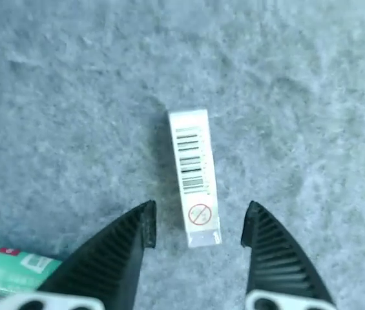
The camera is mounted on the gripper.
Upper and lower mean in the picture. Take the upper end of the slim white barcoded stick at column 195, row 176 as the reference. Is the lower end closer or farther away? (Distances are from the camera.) farther away
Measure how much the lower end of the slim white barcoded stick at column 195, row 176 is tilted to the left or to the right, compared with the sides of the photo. 7 deg right
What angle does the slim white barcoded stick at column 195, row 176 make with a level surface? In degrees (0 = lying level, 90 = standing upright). 0 deg
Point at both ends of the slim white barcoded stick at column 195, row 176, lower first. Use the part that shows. column 204, row 246 and column 186, row 110
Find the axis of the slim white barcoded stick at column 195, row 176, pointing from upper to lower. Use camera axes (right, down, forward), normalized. x=0.13, y=0.95, z=0.27
